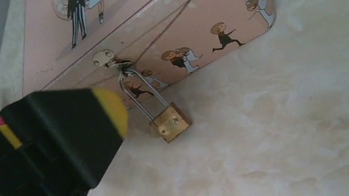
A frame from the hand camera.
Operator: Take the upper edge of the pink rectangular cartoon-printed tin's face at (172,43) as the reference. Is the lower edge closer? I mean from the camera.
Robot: no
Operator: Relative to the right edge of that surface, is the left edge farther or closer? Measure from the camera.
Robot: closer
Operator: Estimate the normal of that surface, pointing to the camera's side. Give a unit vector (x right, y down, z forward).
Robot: x=0.11, y=0.87, z=-0.48
